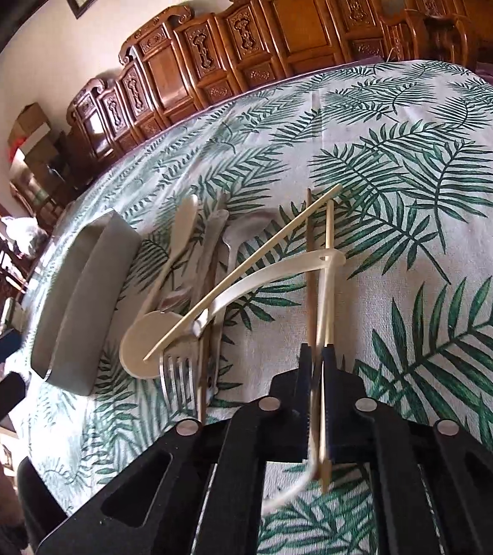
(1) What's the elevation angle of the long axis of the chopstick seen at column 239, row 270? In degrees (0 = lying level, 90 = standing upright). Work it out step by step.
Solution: Ends: right column 341, row 186; left column 146, row 363
Axis, left to right (right, down, forward): x=0.72, y=-0.66, z=0.22
Up: x=-0.47, y=-0.52, z=-0.72
Result: 9°
